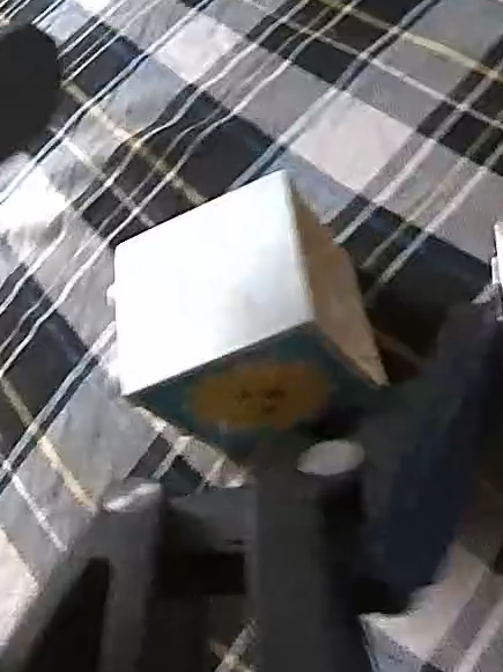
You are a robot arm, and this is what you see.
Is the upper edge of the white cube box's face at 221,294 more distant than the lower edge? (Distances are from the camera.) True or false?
true
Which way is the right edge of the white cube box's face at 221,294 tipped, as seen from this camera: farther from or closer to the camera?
closer
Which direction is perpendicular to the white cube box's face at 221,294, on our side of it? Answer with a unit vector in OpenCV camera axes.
(-0.50, -0.38, -0.78)
